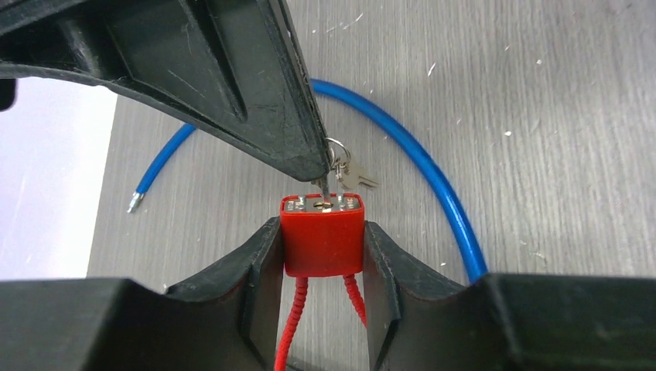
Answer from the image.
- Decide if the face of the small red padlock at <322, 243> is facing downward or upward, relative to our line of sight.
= down
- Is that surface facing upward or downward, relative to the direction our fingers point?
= up
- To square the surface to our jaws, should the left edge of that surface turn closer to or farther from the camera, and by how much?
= turn it 3° farther from the camera
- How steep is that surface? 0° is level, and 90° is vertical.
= 47°
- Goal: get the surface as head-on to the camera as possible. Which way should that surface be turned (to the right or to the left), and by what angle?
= turn it 3° left
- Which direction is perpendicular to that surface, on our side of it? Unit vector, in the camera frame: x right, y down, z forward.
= x=0.05, y=0.33, z=-0.94
